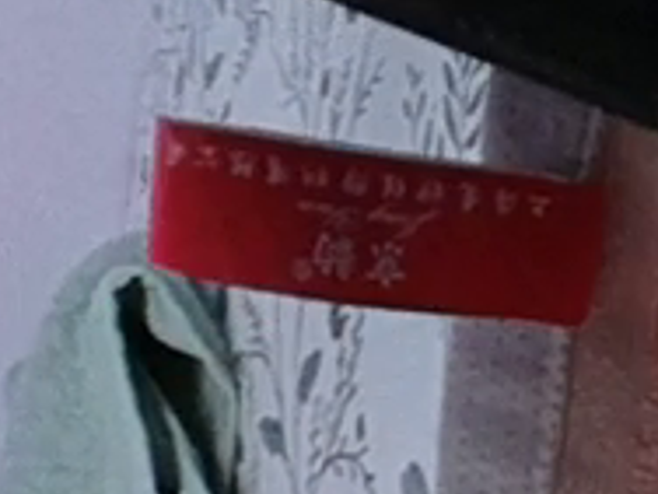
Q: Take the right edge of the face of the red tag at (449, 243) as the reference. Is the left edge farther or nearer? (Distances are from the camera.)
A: nearer
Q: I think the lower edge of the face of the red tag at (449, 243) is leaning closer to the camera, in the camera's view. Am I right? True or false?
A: false
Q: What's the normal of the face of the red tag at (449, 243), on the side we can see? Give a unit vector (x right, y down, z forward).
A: x=0.19, y=0.21, z=-0.96
